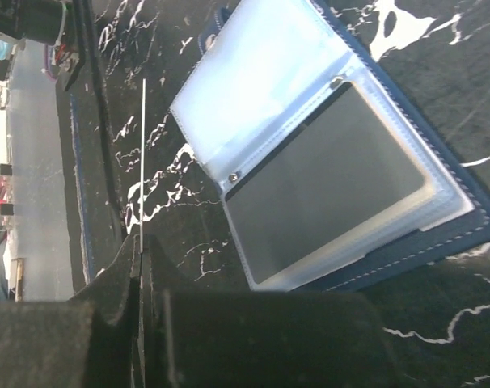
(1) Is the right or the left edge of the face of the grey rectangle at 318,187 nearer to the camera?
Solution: Right
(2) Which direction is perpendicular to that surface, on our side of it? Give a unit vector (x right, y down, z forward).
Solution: x=-0.70, y=-0.10, z=-0.71
